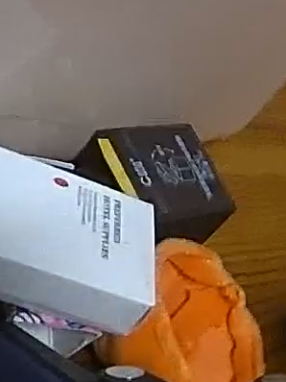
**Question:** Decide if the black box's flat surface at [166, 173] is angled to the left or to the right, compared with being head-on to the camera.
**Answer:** Right

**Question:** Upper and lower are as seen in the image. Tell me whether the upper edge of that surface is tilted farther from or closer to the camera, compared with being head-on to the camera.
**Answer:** Farther

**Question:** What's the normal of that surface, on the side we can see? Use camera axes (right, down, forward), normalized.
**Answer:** x=0.53, y=-0.56, z=-0.64

